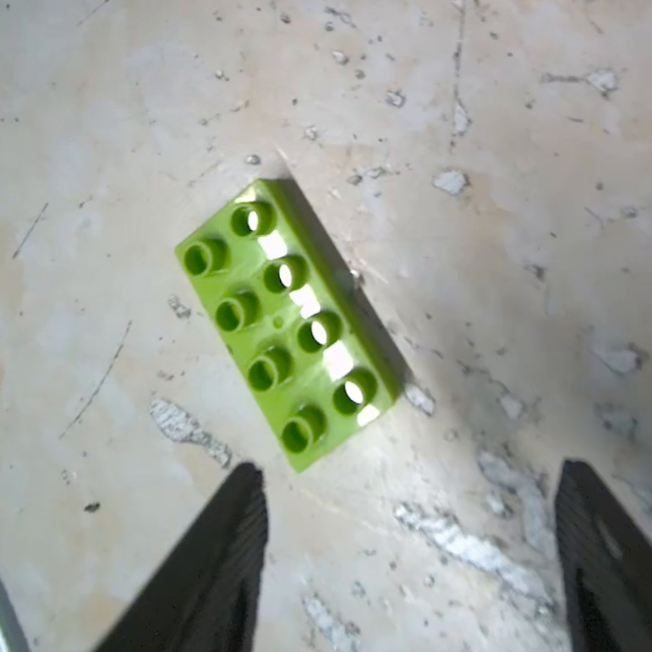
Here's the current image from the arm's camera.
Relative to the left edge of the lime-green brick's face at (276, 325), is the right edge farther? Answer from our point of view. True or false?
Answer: false
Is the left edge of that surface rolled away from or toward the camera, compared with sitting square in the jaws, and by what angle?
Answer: away by 13°
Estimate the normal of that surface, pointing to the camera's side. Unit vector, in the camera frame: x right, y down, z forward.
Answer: [-0.34, 0.16, -0.93]
